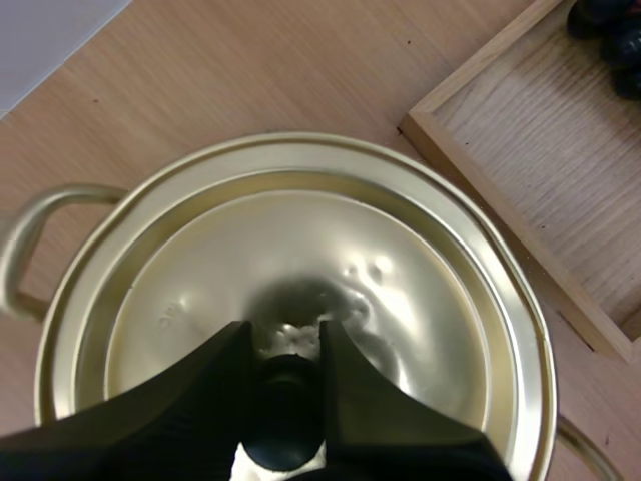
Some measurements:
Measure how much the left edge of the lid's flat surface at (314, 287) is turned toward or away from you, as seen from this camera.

3° away

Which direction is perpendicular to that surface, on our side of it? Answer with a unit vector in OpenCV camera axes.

(-0.03, 0.03, -1.00)

